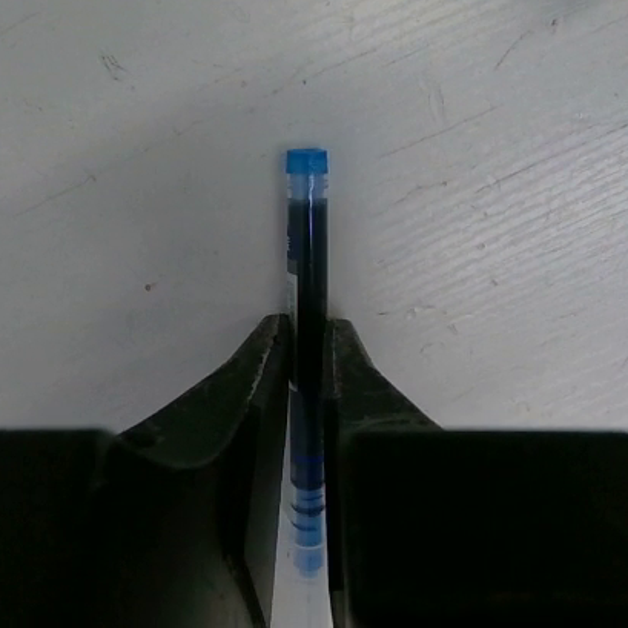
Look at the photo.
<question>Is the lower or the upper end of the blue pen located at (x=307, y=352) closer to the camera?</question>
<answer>upper</answer>
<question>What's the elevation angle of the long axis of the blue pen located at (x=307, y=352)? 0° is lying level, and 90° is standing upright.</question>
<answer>2°</answer>
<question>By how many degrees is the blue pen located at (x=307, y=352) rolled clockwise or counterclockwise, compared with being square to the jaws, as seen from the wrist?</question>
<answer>CW by 1°</answer>
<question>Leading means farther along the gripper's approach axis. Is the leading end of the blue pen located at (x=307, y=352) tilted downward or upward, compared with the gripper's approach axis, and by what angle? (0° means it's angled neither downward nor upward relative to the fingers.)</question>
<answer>up by 52°</answer>
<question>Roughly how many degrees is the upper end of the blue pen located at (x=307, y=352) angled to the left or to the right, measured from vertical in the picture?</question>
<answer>0°</answer>
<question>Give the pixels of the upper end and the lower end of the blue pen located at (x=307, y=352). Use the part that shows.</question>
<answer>(x=307, y=149) and (x=307, y=575)</answer>
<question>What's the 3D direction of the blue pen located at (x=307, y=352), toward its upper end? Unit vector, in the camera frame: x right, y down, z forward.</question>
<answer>x=0.00, y=-0.95, z=-0.30</answer>
